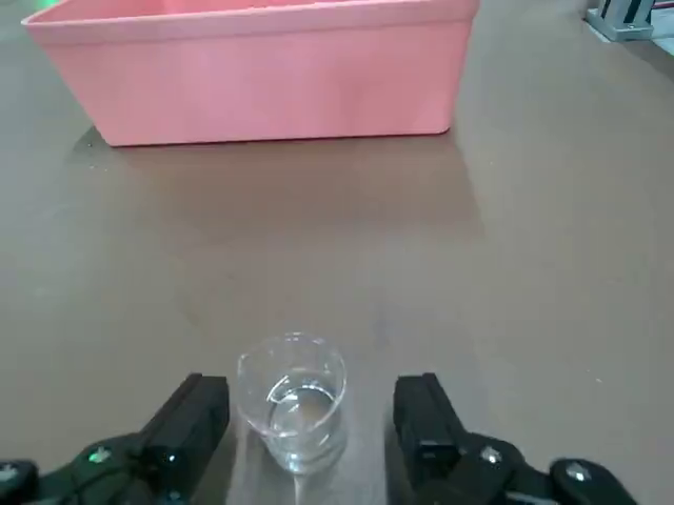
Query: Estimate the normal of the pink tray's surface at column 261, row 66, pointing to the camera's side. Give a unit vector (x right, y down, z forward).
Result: (-0.05, 0.77, -0.63)
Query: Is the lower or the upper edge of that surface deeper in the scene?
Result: lower
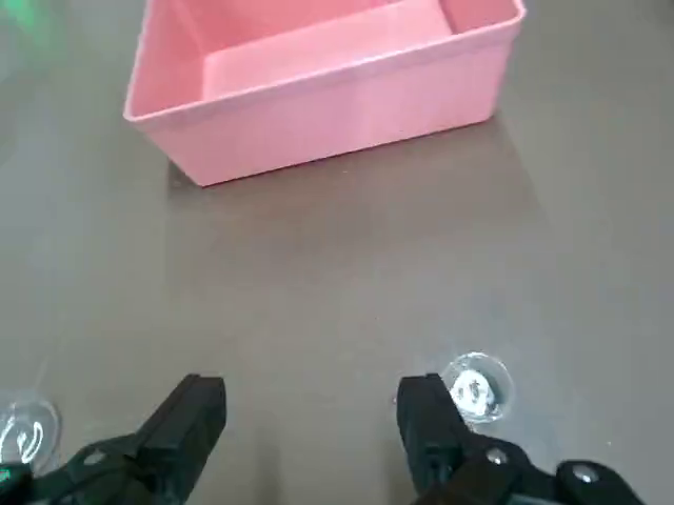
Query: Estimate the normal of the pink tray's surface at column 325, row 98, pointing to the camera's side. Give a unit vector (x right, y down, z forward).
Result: (0.14, 0.90, -0.42)
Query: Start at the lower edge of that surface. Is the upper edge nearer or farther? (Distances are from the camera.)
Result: nearer
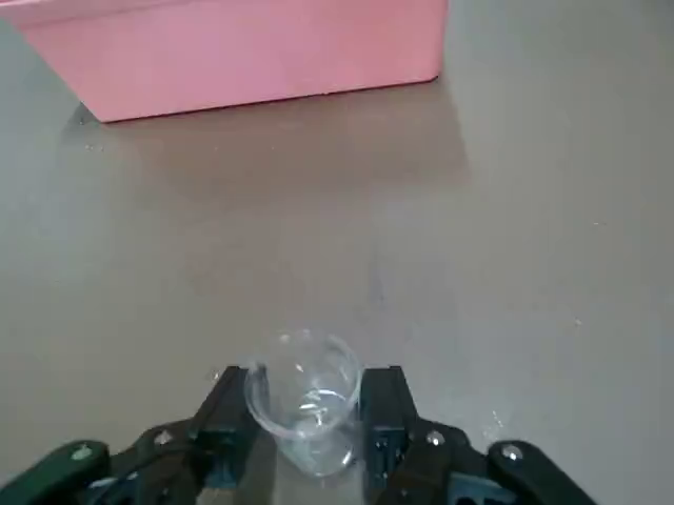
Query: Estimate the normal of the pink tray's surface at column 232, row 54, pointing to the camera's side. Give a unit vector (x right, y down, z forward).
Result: (-0.01, 0.85, -0.52)
